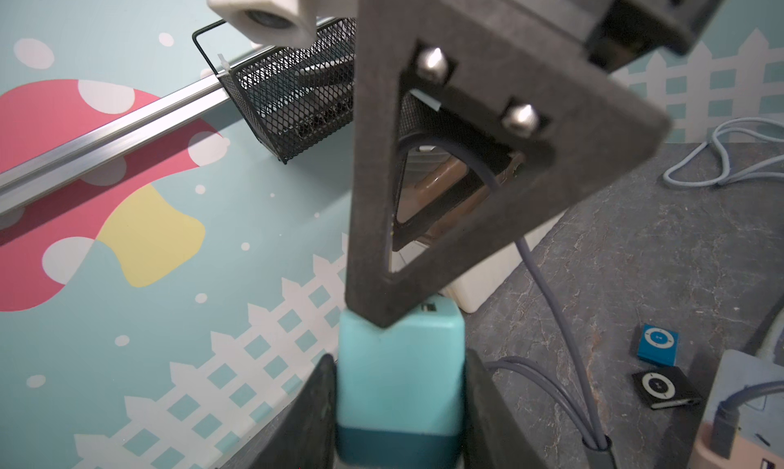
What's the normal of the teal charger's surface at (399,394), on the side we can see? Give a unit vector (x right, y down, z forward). [-0.07, 0.04, -1.00]
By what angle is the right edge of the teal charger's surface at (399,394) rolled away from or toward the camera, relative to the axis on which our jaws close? 3° toward the camera.
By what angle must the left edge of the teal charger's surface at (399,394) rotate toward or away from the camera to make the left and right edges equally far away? Turn it 3° toward the camera.
